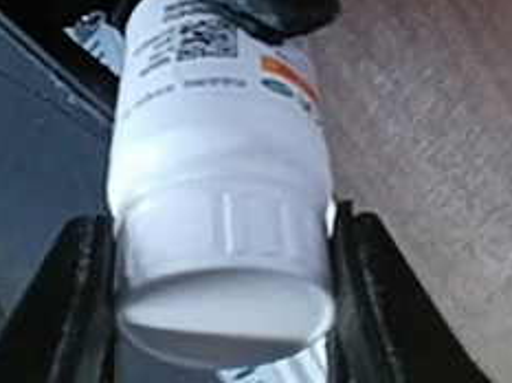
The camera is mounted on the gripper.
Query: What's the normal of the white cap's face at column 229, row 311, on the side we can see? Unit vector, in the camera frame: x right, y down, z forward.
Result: x=0.07, y=0.71, z=-0.70
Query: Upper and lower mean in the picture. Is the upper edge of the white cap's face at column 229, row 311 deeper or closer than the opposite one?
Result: closer
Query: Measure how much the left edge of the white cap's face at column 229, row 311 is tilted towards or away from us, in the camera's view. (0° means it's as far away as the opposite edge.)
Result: 4 deg towards us
